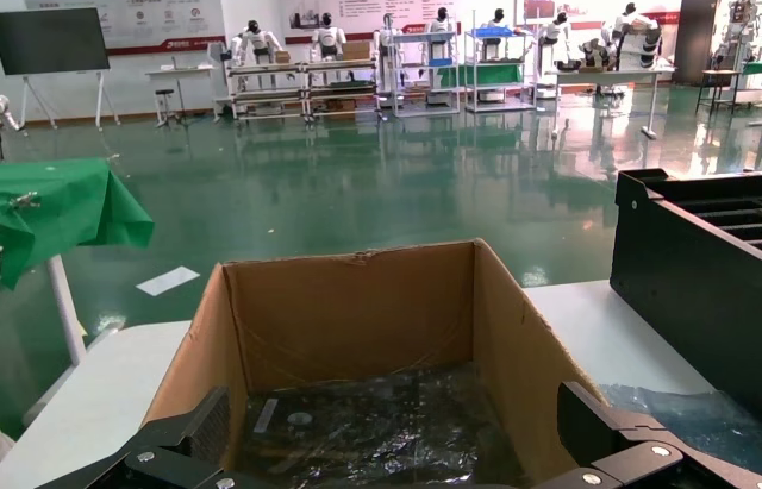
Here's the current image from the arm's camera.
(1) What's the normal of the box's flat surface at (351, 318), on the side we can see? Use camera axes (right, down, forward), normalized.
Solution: x=0.11, y=0.40, z=-0.91
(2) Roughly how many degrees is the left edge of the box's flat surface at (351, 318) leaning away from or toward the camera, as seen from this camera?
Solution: 4° toward the camera.
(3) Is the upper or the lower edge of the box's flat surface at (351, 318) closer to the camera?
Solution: The upper edge.
